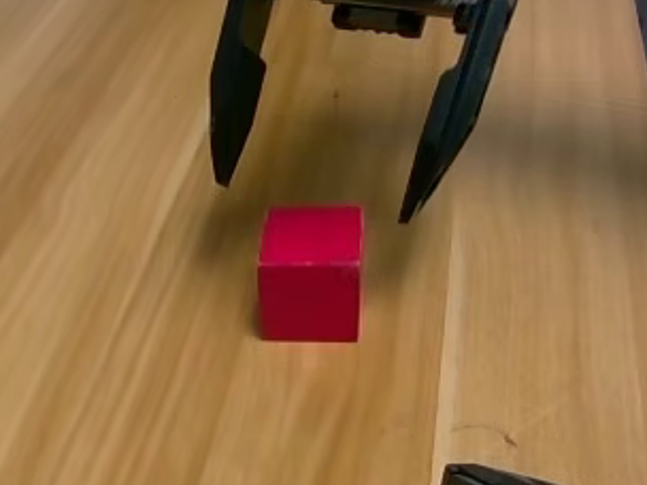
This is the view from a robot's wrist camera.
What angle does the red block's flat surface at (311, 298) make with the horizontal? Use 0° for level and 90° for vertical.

86°

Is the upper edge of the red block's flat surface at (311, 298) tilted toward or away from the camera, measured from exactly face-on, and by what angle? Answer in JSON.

{"direction": "toward", "degrees": 34}

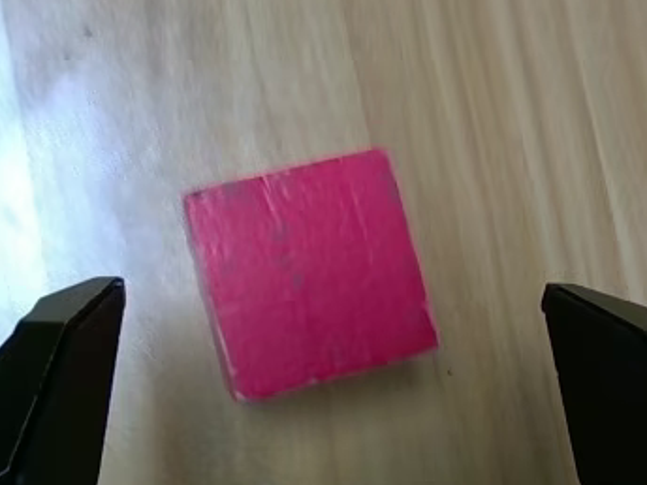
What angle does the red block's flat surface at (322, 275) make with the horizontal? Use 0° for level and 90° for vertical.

2°

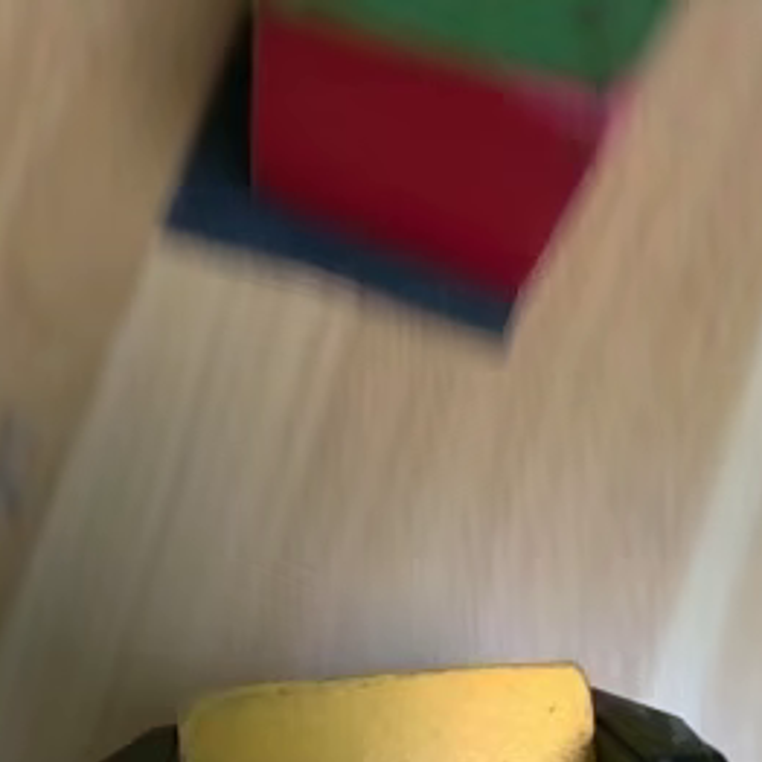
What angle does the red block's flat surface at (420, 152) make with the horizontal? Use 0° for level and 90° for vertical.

89°

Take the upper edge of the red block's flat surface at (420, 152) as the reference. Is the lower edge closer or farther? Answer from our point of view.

Farther

